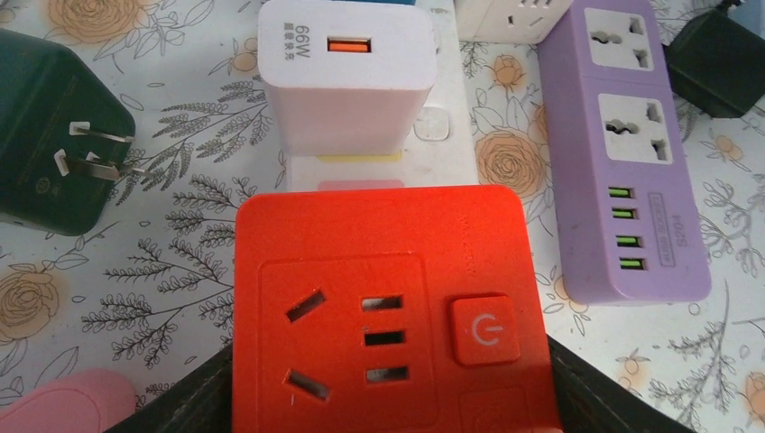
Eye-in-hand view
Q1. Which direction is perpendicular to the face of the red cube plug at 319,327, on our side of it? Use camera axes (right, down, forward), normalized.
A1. [0.11, -0.23, -0.97]

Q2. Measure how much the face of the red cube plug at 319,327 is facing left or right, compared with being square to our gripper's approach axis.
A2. Right by 10 degrees

